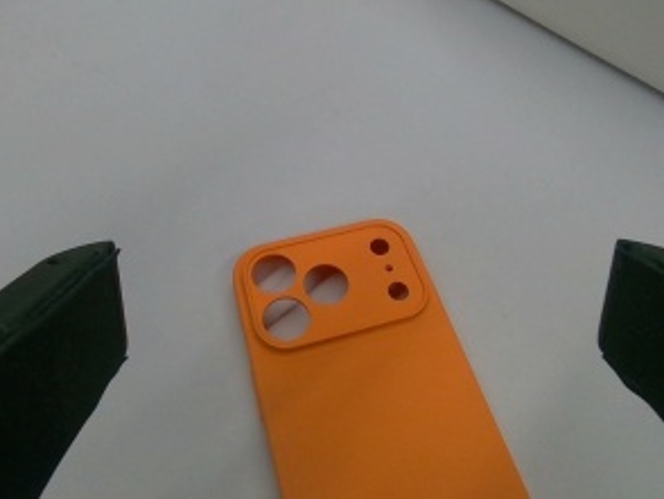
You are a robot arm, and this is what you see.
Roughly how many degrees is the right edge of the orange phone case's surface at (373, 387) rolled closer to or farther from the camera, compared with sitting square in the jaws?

farther by 2°

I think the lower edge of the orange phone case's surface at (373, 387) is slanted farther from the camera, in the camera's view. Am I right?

no

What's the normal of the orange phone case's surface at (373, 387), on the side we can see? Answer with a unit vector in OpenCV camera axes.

x=0.07, y=-0.46, z=-0.89

